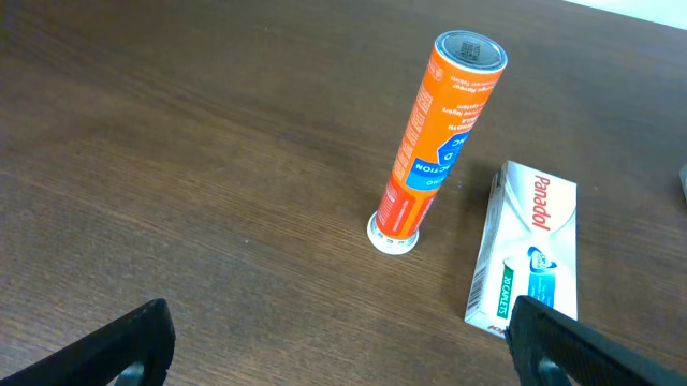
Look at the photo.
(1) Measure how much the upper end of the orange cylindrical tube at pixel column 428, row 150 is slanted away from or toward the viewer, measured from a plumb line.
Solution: 0 degrees.
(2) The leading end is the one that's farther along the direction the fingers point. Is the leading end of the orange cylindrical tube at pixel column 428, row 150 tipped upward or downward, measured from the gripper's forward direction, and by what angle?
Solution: 62 degrees down.
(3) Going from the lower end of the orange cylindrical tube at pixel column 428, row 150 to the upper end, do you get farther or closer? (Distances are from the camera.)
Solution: Closer.
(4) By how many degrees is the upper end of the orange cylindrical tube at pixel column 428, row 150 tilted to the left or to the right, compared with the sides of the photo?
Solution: 24 degrees right.
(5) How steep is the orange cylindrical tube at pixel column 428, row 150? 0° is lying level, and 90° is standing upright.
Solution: 89 degrees.
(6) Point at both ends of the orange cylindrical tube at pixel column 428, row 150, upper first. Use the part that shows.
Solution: column 480, row 35 and column 383, row 251
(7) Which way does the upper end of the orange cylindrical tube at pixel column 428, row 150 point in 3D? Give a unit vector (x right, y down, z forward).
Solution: (0.11, -0.58, -0.81)
